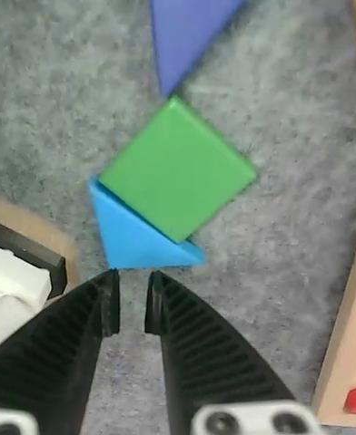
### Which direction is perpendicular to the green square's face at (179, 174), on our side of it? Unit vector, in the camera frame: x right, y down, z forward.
[-0.02, 0.54, -0.84]

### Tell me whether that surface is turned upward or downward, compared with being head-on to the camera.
down

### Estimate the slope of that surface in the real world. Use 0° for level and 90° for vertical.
2°

